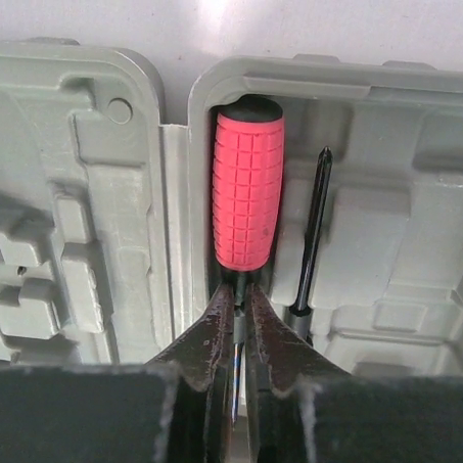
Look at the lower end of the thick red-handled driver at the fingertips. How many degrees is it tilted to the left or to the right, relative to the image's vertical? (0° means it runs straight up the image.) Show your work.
Ends: lower 244,271; upper 252,96
Result: 3° to the left
